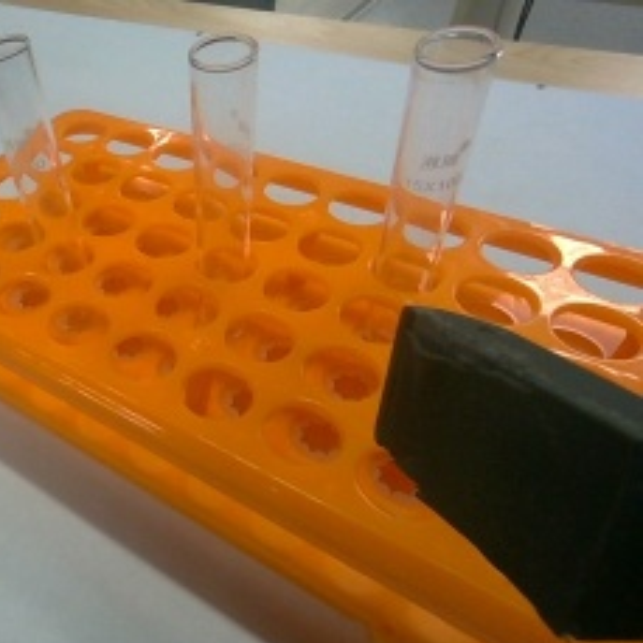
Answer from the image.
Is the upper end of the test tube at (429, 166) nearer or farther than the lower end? nearer
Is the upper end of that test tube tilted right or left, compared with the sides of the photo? right
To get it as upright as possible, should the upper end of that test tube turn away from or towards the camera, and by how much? turn it 9° away from the camera
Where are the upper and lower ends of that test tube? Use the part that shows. (461, 26) and (401, 290)
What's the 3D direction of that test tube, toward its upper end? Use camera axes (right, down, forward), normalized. x=0.04, y=-0.61, z=-0.79
